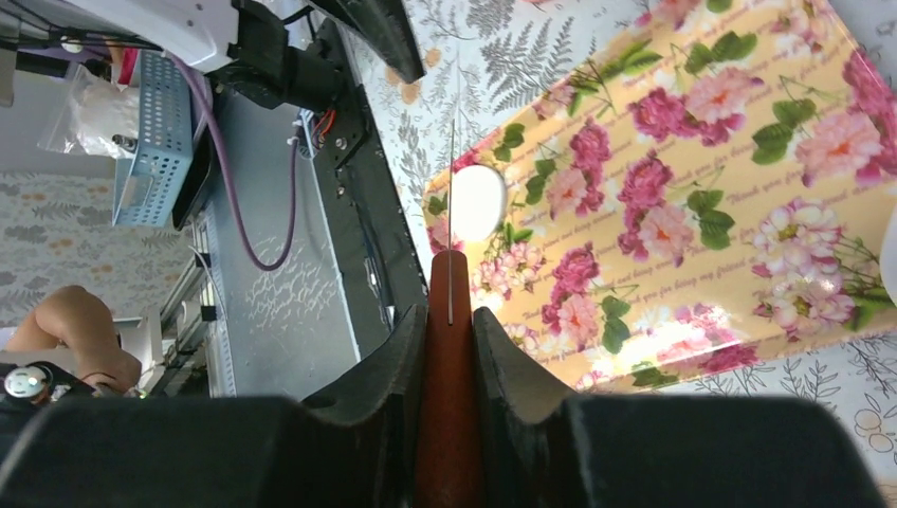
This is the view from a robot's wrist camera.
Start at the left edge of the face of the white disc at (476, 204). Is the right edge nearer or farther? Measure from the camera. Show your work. Normal (right, down, forward): x=-0.67, y=-0.05, z=-0.74
Result: nearer
